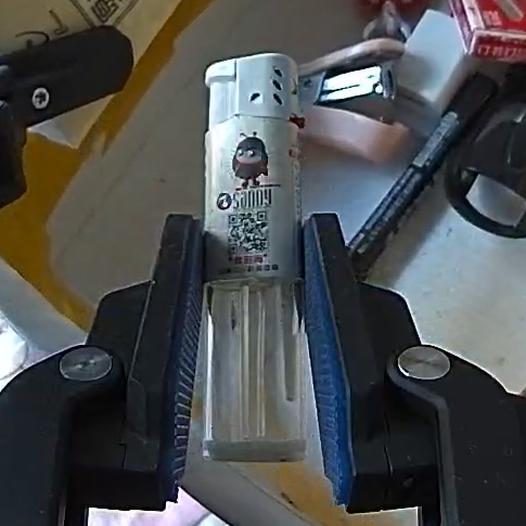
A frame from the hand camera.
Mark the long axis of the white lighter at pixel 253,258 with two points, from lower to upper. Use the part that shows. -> 252,461 and 254,53
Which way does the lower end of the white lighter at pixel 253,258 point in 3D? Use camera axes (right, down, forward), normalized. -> [0.00, 0.97, -0.25]
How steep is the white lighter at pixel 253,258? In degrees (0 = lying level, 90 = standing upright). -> 3°.
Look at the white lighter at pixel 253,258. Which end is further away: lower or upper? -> The upper end.
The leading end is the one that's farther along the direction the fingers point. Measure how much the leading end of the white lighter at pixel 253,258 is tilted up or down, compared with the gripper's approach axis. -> 44° up.
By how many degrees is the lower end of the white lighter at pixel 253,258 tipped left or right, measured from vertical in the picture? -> 0°.
